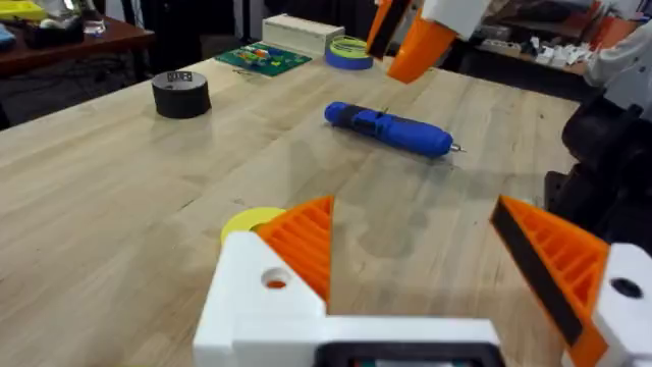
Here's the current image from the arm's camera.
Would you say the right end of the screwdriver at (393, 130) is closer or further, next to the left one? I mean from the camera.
Closer

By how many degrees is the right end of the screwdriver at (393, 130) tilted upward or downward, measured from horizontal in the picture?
Down by 17 degrees

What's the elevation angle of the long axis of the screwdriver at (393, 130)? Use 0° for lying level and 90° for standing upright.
1 degree

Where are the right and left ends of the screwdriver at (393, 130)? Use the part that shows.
(464, 152) and (325, 109)

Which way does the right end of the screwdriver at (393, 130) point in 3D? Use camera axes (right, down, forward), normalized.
(0.87, 0.34, -0.35)

